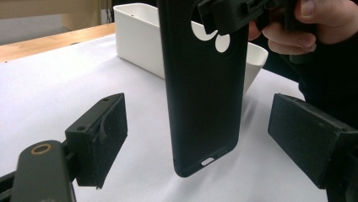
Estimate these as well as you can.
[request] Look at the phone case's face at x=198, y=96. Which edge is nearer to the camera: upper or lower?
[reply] Upper
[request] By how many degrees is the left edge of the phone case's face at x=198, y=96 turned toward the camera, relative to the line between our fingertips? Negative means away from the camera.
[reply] 32
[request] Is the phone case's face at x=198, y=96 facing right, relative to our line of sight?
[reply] Yes
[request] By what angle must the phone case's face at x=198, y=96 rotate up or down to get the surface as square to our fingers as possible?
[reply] Turn it up by 3 degrees
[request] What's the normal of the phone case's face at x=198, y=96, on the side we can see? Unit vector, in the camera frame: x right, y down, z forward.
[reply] (0.53, 0.32, -0.79)
